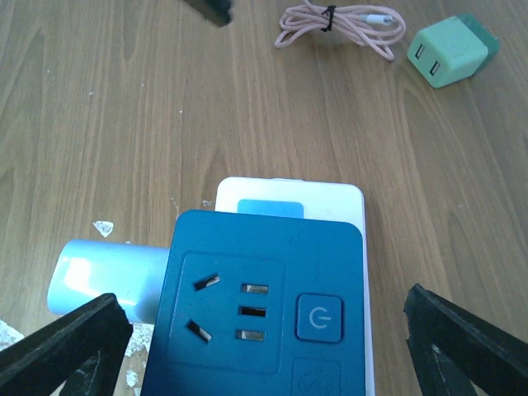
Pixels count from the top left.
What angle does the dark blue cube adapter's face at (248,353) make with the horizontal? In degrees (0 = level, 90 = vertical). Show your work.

Normal (right, down, forward): [0.01, -0.39, -0.92]
Up: [0.03, -0.39, -0.92]
Result: 1°

